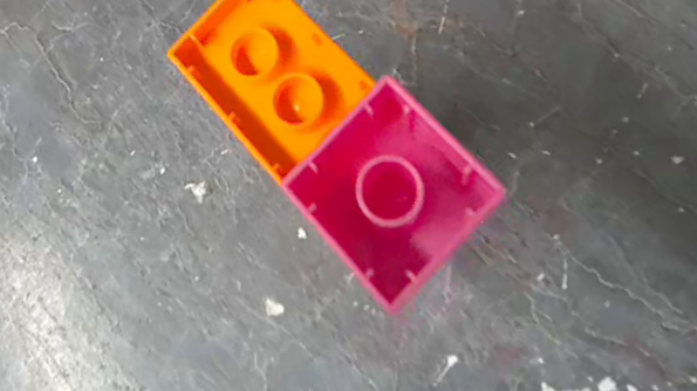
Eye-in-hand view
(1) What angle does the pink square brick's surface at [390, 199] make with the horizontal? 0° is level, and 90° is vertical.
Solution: 4 degrees.
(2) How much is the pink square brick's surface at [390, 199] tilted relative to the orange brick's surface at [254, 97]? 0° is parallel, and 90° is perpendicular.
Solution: 6 degrees.
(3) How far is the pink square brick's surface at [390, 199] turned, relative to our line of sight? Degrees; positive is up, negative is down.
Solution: 12
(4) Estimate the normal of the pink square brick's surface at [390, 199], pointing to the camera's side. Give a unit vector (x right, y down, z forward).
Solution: x=-0.08, y=-0.20, z=-0.98
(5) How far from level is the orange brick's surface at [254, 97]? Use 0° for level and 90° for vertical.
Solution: 2 degrees.
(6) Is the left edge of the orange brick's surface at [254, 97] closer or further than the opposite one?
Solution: Further.
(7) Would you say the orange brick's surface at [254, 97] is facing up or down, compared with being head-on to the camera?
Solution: Up.
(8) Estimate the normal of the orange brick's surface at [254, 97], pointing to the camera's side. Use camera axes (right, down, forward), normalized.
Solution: x=-0.16, y=-0.15, z=-0.98
